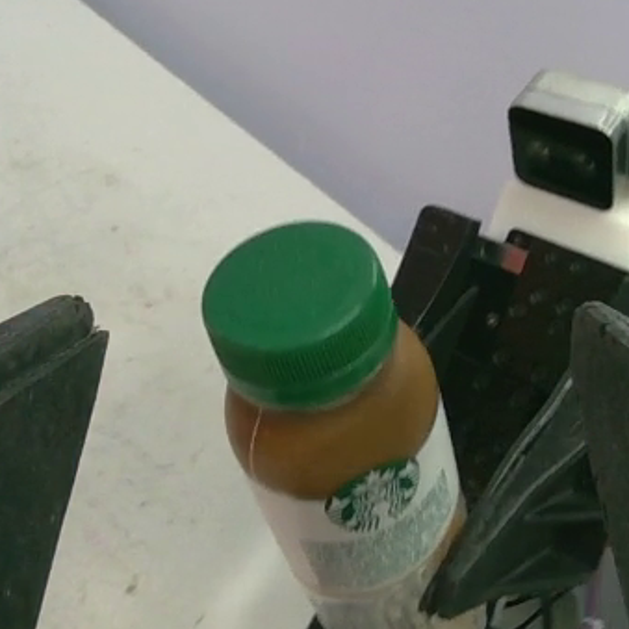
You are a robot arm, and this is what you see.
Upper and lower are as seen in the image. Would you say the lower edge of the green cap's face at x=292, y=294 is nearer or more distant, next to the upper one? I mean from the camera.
nearer
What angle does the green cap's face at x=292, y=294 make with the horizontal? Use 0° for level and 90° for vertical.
36 deg
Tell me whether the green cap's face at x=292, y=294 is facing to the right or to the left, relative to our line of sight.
left
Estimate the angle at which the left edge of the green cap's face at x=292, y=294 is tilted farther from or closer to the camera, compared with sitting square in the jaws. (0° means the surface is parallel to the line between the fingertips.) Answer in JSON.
{"direction": "farther", "degrees": 6}
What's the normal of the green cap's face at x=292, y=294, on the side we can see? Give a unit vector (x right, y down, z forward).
[-0.14, -0.63, -0.76]
